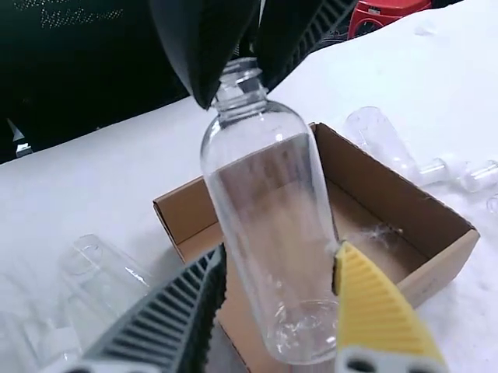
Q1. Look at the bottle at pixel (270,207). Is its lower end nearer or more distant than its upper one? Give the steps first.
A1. Ends: lower (315,363); upper (229,61)
Axis, upper to lower (right, down, forward): [0.27, 0.92, 0.28]
Result: more distant

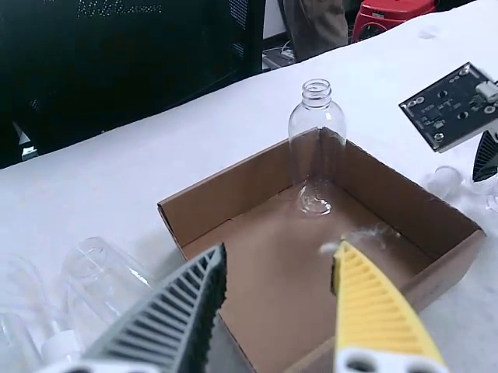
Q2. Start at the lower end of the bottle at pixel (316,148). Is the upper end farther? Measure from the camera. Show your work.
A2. Ends: upper (319,78); lower (313,214)
Axis, lower to upper (right, down, forward): [-0.11, -0.67, -0.74]
Result: no

